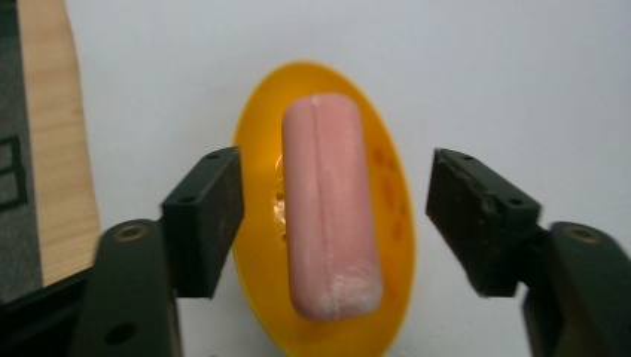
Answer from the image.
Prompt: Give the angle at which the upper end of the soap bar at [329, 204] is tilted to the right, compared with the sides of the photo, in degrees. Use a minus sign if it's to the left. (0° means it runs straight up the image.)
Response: -6

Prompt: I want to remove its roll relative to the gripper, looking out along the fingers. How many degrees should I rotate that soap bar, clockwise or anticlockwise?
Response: turn it clockwise by 7 degrees

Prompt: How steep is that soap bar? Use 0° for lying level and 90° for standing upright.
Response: 3 degrees

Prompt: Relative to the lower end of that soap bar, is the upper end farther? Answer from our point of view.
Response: yes

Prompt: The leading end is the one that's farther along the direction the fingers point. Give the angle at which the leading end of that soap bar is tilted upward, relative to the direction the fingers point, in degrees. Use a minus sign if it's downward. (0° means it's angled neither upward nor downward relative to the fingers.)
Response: 53

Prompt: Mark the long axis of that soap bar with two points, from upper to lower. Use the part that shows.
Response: [316, 94] and [341, 319]

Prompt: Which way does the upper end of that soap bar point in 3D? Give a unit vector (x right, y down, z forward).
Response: [-0.09, -0.94, 0.34]

